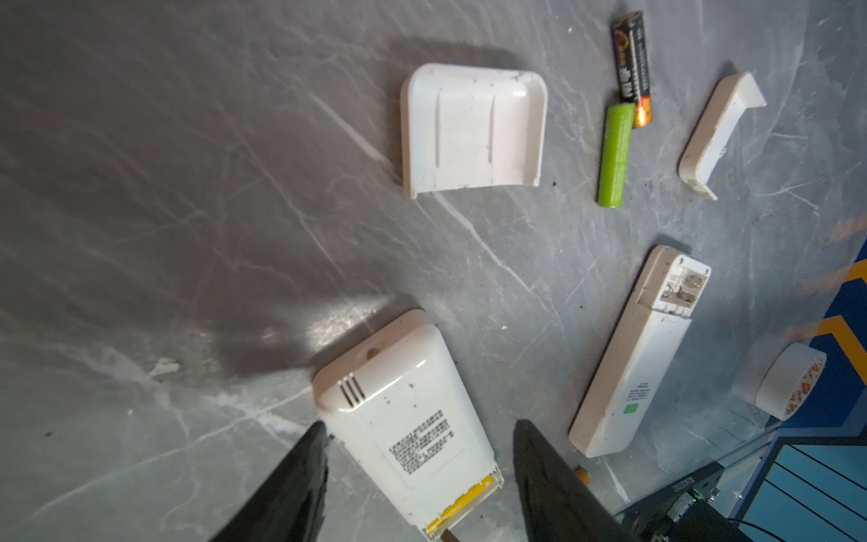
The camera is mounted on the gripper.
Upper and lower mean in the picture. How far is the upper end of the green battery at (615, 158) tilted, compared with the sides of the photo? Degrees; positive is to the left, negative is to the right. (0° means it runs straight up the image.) -7
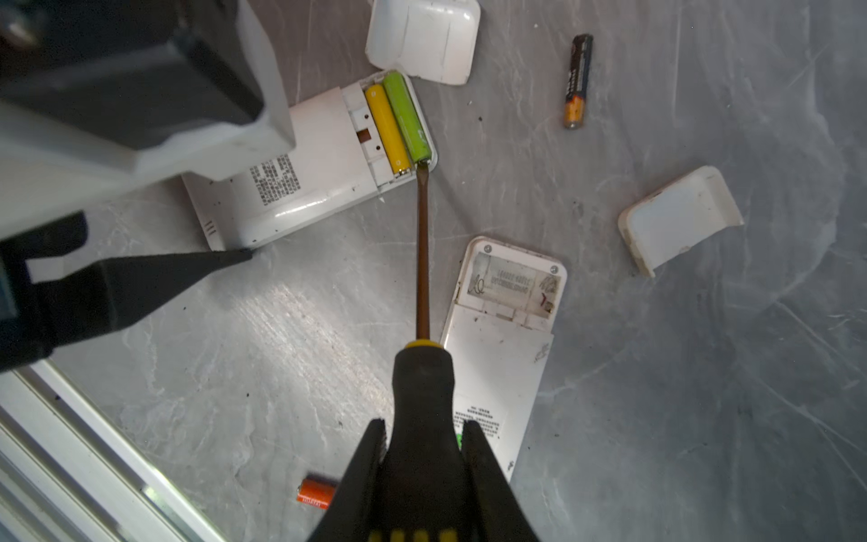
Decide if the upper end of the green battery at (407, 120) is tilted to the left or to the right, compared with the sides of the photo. left
